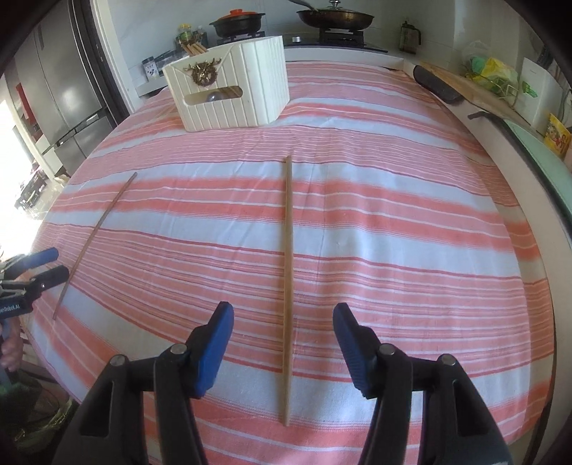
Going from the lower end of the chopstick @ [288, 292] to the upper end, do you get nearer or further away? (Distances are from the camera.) further away
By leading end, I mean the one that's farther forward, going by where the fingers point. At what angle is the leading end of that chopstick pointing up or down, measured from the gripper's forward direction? 42 deg up
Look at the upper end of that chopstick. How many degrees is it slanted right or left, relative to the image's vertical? 1 deg right
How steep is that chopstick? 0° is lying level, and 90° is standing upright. 2 deg
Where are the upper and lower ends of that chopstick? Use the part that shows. [289, 155] and [286, 426]
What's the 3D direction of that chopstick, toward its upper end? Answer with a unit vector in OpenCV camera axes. (0.01, -0.80, 0.60)
